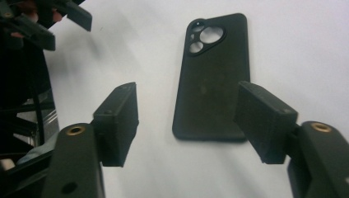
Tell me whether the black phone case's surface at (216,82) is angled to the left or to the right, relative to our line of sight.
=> to the left
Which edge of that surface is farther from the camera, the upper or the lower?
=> the upper edge
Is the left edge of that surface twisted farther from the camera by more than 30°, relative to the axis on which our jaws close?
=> nope
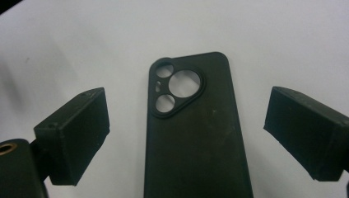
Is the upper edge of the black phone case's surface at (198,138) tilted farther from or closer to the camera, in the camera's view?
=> farther from the camera
